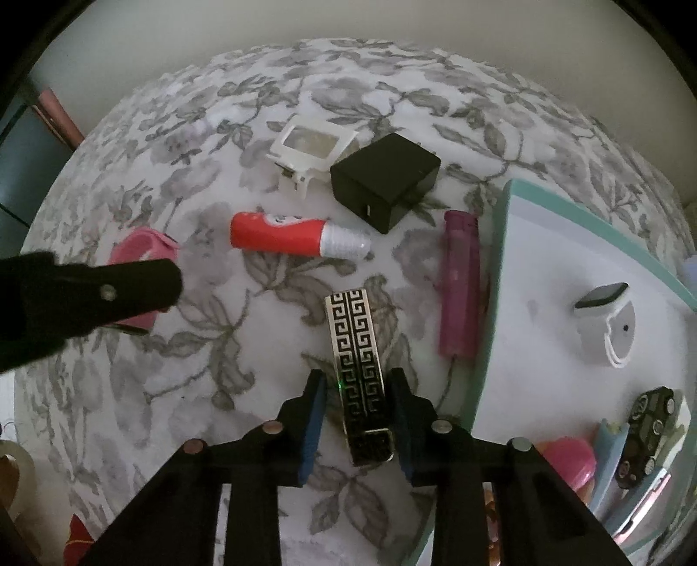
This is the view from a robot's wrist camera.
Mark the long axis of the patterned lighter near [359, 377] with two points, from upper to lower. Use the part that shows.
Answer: [344, 291] and [373, 463]
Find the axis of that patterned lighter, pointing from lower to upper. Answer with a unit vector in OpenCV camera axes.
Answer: x=-0.15, y=-0.91, z=0.39
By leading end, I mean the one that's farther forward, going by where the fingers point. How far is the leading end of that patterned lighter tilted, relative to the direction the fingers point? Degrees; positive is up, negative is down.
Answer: 57
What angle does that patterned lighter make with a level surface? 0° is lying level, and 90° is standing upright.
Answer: 2°.
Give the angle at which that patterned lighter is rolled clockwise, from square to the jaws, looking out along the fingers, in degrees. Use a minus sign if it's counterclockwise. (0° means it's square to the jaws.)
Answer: -11
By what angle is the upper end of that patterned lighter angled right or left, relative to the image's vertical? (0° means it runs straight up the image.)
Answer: Left by 10°.
